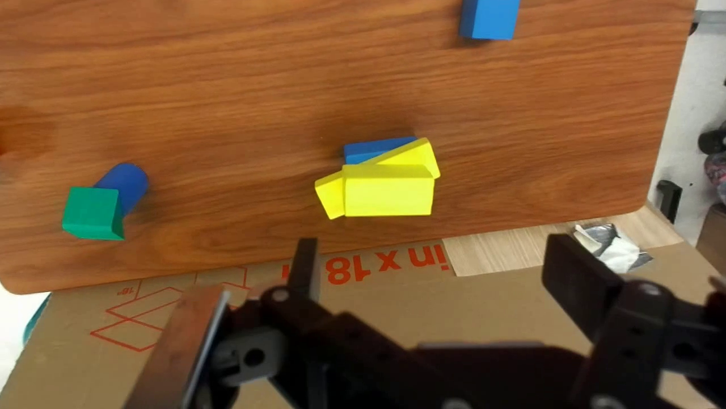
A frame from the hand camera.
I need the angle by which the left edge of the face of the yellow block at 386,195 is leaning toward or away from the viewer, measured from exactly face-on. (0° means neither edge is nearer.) 0 deg
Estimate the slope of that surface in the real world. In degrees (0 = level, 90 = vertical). 7 deg
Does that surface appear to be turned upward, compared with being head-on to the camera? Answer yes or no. no
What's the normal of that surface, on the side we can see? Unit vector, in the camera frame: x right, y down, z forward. [-0.05, 0.46, -0.89]
